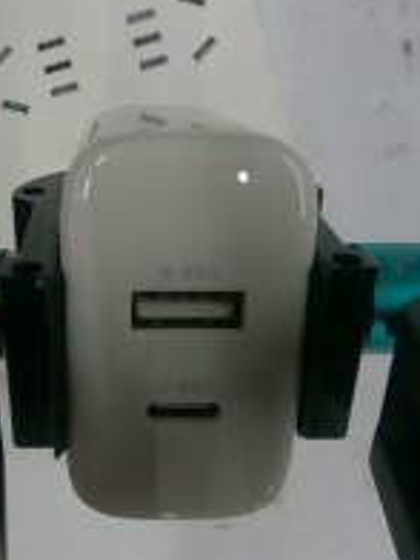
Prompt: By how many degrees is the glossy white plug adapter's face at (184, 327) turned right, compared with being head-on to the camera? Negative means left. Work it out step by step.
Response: Normal (right, down, forward): x=0.14, y=0.29, z=-0.95
Result: 6

